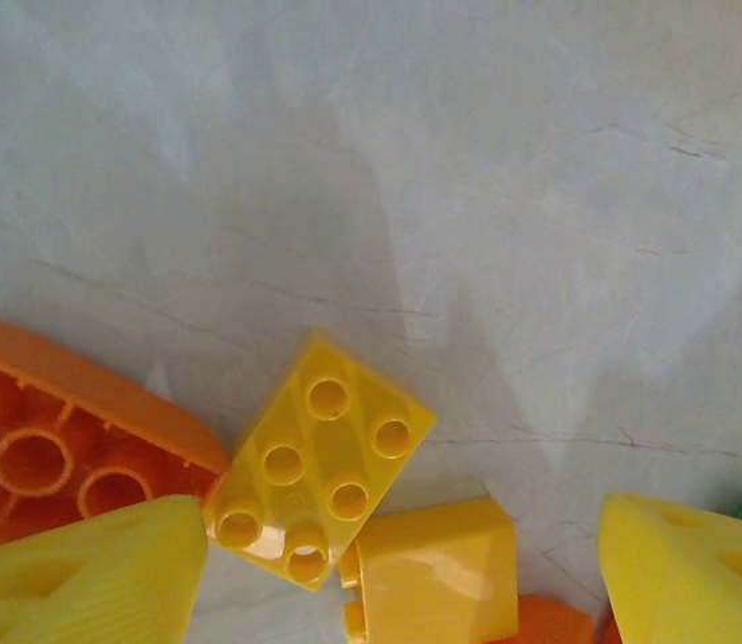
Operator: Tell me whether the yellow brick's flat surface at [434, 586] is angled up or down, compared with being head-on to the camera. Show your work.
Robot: Normal (right, down, forward): (0.14, 0.14, -0.98)
Result: Down.
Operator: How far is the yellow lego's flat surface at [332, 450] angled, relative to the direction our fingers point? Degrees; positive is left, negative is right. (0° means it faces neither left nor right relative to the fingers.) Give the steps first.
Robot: Normal (right, down, forward): (0.09, 0.21, -0.97)
Fingers: (0.04, -0.44, 0.90)
Result: -8
